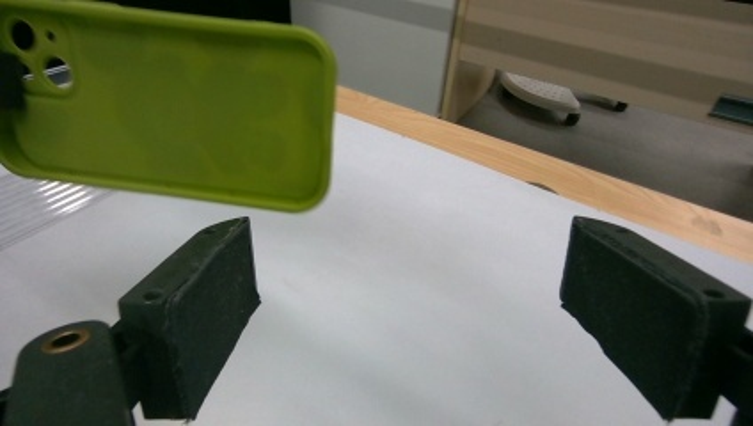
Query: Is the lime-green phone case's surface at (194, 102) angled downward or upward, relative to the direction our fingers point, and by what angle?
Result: Downward by 4°
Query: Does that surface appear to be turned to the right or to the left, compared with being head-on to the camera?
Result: To the left
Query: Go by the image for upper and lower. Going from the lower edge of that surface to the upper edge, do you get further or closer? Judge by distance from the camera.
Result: Closer
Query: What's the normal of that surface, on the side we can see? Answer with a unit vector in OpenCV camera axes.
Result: (-0.13, 0.37, -0.92)
